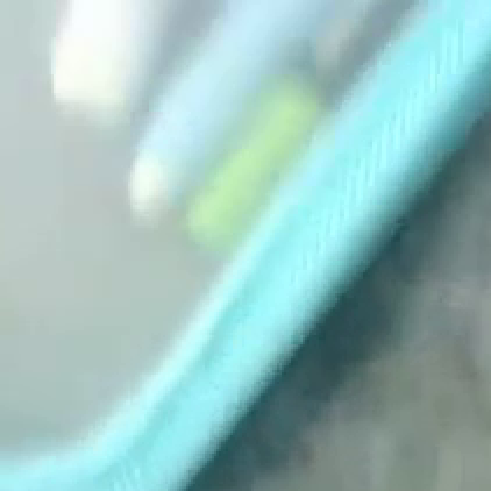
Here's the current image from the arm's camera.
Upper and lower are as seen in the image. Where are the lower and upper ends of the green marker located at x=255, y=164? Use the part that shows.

x=200, y=246 and x=310, y=82

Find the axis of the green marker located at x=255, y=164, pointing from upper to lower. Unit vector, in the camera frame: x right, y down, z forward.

(-0.52, 0.79, -0.33)

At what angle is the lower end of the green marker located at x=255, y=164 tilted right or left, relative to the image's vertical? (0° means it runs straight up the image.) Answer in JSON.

{"direction": "left", "degrees": 34}

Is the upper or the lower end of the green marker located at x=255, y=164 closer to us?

lower

